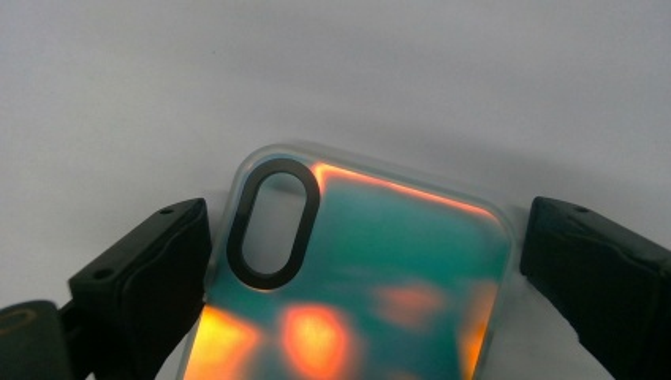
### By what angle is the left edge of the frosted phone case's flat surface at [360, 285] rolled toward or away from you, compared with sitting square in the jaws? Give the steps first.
Normal (right, down, forward): (0.00, -0.01, -1.00)
Line between the fingertips: (1.00, 0.01, 0.01)
Result: away from me by 1°

